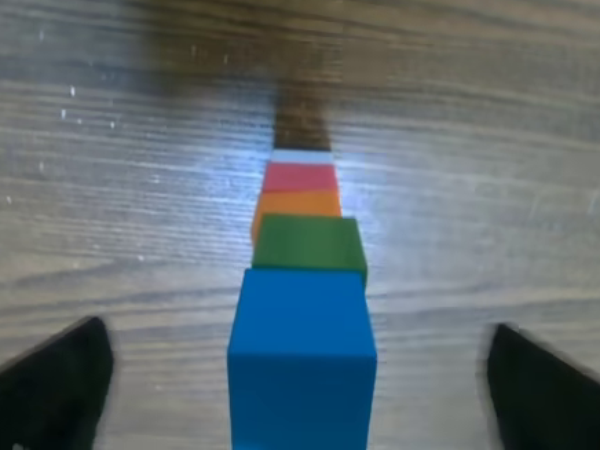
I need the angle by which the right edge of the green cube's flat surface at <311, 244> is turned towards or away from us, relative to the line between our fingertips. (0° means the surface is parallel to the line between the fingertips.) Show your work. Normal (right, down, forward): [0.03, -0.85, -0.52]
Line between the fingertips: [1.00, 0.02, 0.00]
Result: 1° away
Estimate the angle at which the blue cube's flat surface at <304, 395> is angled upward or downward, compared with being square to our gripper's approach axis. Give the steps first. Normal (right, down, forward): [-0.02, 0.38, -0.92]
Fingers: [0.01, -0.51, 0.86]
Result: 8° up
